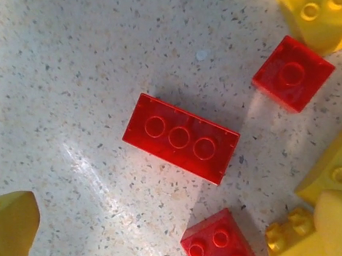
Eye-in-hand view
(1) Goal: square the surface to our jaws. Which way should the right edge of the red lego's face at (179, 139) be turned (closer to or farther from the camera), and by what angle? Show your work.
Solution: Normal (right, down, forward): [-0.19, -0.03, -0.98]
Line between the fingertips: [1.00, -0.01, -0.01]
Result: turn it farther from the camera by 10 deg
